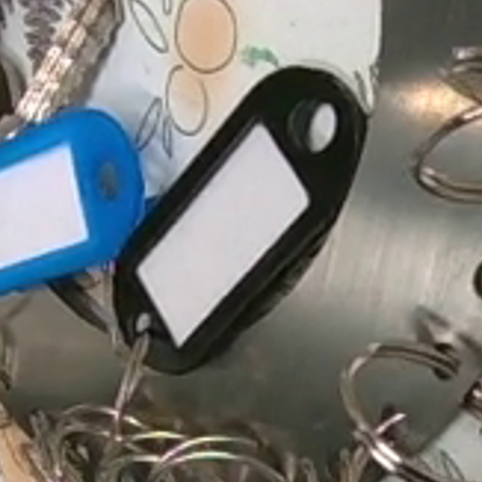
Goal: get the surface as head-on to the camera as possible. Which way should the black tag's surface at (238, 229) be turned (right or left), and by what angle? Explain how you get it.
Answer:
Normal (right, down, forward): (-0.71, -0.04, -0.71)
Result: Turn it right by 45 deg
